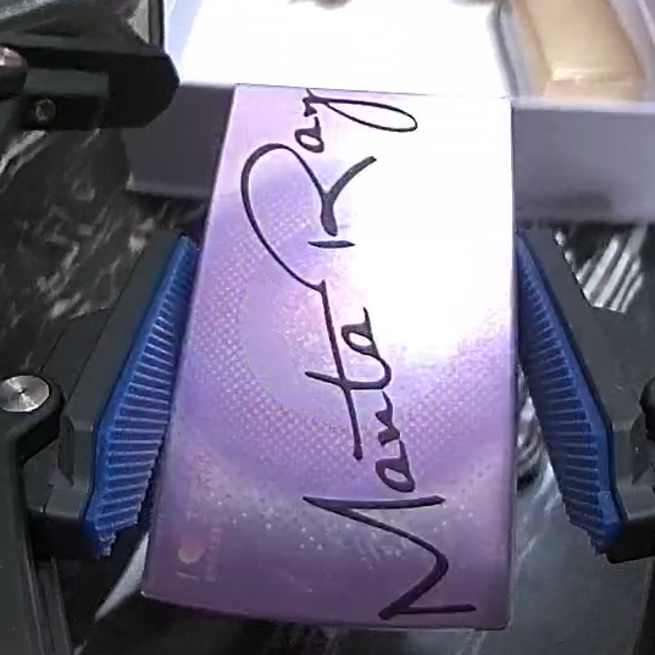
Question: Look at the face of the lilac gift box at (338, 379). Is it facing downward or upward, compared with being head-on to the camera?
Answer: upward

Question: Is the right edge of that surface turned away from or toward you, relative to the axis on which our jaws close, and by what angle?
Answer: 1 degree toward me

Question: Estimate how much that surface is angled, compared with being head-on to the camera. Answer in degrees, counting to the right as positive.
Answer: -2

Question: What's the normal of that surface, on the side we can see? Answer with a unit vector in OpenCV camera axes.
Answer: (-0.04, -0.32, -0.95)

